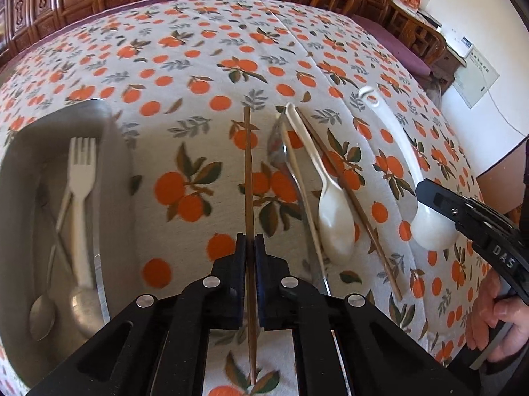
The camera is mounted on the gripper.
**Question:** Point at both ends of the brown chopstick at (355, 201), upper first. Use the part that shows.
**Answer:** (295, 107) and (400, 301)

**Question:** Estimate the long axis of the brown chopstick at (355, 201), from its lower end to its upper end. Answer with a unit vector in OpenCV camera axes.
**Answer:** (-0.44, -0.87, 0.22)

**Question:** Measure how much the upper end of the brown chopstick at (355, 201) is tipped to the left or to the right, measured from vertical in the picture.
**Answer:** left by 28°

